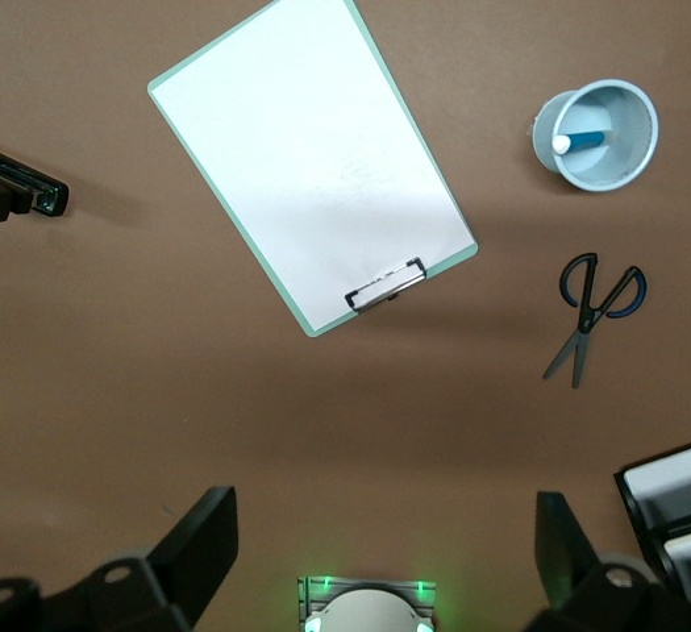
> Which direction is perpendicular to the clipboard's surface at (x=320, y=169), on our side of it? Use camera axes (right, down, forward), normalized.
[-0.16, 0.33, -0.93]
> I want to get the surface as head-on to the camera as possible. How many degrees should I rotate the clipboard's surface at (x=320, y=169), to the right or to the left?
turn it to the right by 12 degrees
